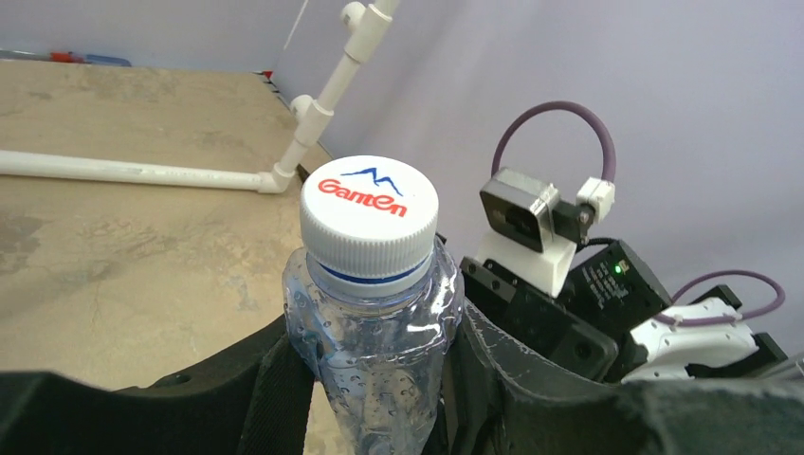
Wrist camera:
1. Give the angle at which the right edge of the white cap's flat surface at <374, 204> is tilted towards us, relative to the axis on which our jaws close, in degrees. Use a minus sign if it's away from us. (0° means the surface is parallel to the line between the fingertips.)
-4
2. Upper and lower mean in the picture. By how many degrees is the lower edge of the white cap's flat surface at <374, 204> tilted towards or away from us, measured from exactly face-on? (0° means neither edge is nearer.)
towards us by 48 degrees
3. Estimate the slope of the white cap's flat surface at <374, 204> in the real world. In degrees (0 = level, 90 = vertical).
30 degrees
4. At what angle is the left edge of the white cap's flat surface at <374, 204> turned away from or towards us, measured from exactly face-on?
towards us by 2 degrees
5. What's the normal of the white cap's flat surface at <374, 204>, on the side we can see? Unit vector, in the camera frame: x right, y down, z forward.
[0.07, -0.70, -0.71]
